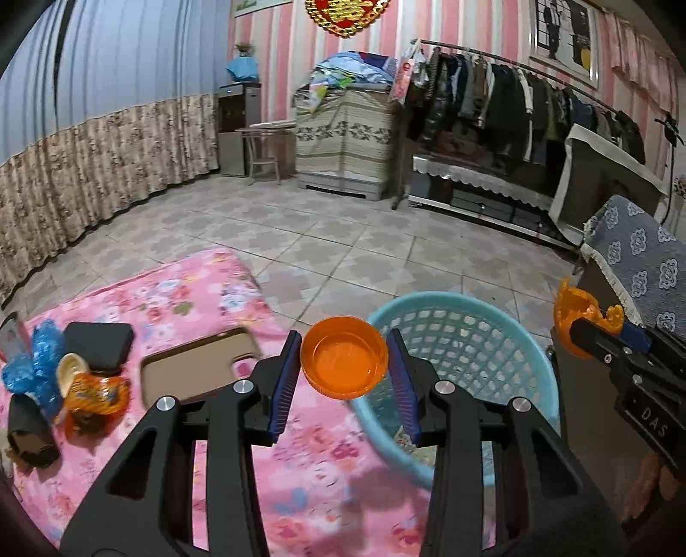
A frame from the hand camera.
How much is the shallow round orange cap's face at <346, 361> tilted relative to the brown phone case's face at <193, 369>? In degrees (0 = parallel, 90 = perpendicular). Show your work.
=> Normal (right, down, forward): (0.01, -0.59, -0.80)
Other normal: (0.07, -0.79, -0.61)
Result: 16°
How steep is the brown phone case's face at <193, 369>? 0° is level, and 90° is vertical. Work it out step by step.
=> Normal (right, down, forward): (0.07, -0.79, -0.61)
Up: (0.05, -0.80, -0.59)
Result: 1°
